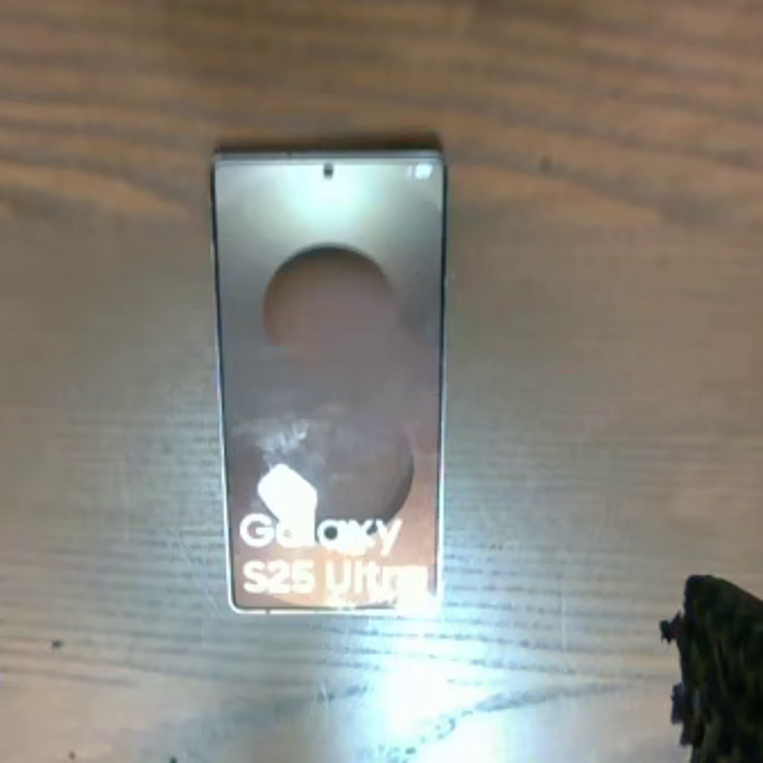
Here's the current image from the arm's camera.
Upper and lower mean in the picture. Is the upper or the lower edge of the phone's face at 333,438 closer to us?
Upper
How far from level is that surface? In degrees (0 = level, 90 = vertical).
3°
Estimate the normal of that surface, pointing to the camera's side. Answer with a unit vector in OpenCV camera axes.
[0.05, 0.20, -0.98]
